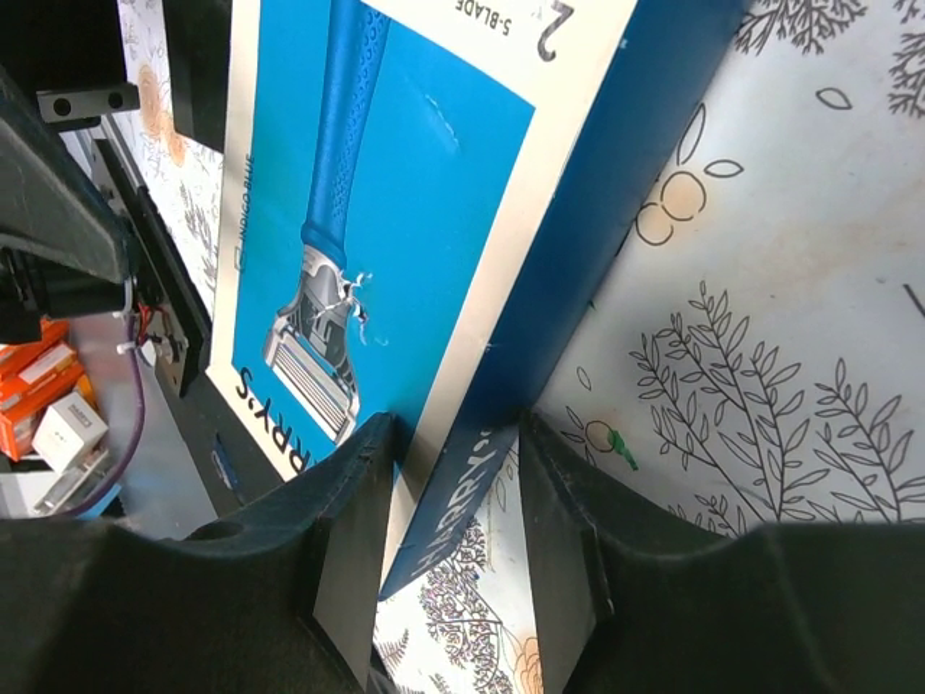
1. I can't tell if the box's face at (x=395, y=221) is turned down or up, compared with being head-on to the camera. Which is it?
Down
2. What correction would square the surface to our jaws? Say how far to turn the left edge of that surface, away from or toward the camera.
Turn it 43° toward the camera
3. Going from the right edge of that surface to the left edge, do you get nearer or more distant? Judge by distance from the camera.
More distant
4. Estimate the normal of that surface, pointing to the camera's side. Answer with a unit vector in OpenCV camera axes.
[-0.69, 0.26, -0.68]
